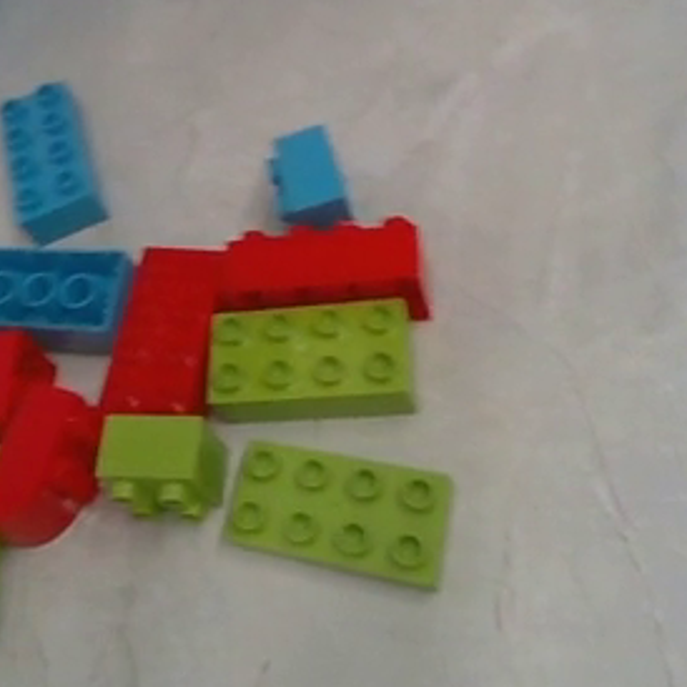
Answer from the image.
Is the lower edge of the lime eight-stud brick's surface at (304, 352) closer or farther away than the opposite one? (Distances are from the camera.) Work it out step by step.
Normal (right, down, forward): (-0.18, -0.34, -0.92)
Result: closer
